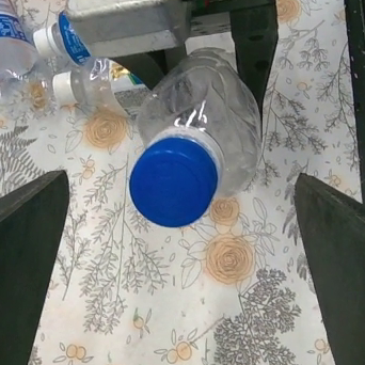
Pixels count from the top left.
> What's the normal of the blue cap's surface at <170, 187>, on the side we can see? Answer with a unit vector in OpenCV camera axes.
[-0.24, 0.35, -0.91]
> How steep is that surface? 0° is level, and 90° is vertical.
39 degrees
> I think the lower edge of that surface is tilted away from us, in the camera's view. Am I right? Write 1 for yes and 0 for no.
1
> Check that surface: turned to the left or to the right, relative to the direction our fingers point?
to the left
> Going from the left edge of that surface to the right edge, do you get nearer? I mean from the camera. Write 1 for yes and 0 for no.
1
